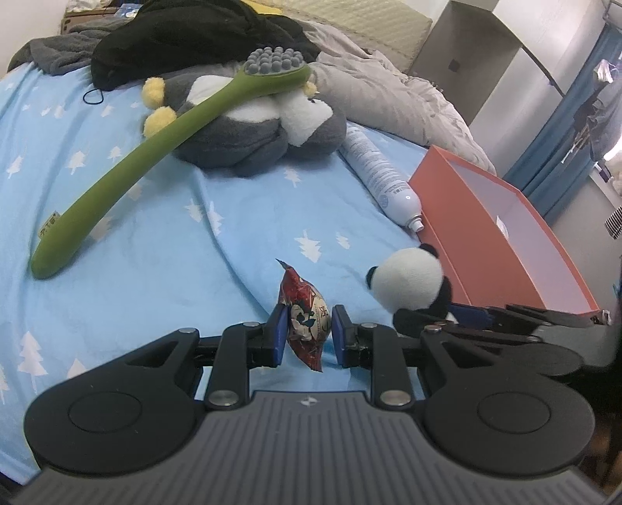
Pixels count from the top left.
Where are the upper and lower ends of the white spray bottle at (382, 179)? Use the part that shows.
(341, 130) and (421, 230)
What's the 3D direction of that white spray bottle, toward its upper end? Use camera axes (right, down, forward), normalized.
x=-0.42, y=-0.79, z=0.44
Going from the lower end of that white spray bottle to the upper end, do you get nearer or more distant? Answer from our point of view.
More distant
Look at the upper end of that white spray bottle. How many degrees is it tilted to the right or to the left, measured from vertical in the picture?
39 degrees left
